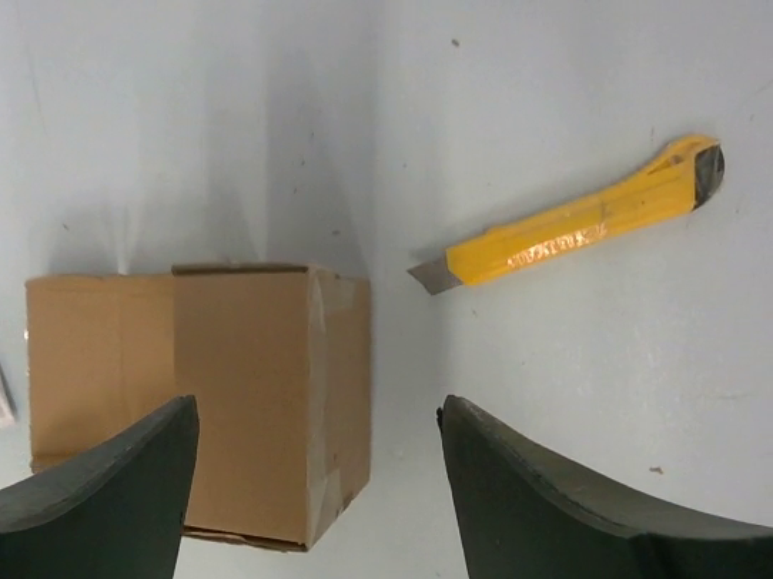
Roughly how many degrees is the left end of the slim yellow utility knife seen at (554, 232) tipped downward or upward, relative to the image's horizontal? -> downward by 20 degrees
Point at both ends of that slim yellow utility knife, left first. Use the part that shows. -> (414, 284) and (728, 167)
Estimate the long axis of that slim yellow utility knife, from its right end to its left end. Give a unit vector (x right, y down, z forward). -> [-0.93, 0.34, 0.16]
